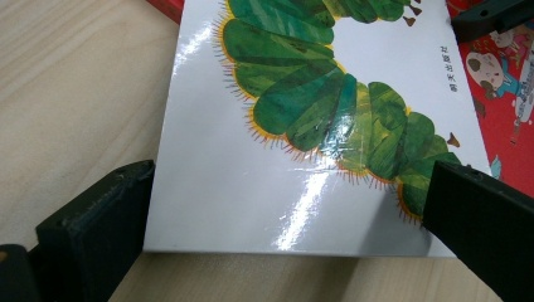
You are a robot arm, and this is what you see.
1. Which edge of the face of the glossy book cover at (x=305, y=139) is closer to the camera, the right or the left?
left
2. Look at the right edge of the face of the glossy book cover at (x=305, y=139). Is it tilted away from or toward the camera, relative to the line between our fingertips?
away
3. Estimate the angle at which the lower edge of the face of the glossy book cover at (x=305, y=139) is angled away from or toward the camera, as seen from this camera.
toward by 22 degrees
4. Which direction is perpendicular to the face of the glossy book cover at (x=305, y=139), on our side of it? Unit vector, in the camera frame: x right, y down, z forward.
(0.21, -0.32, -0.92)
